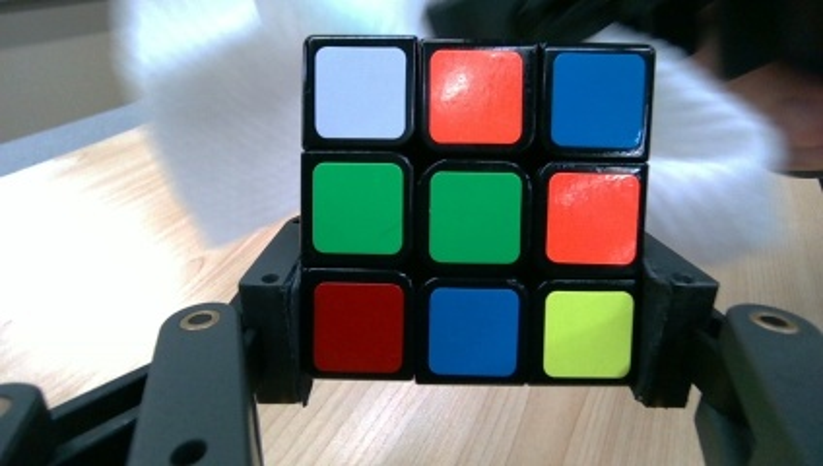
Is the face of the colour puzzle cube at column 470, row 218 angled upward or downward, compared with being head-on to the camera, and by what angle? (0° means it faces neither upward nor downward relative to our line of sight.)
Downward by 5 degrees

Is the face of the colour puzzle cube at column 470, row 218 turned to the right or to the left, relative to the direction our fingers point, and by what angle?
To the left by 1 degree

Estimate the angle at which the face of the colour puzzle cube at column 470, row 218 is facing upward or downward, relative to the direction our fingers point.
Upward by 11 degrees

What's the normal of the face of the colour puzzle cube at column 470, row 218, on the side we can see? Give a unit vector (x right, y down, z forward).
x=-0.02, y=0.12, z=-0.99

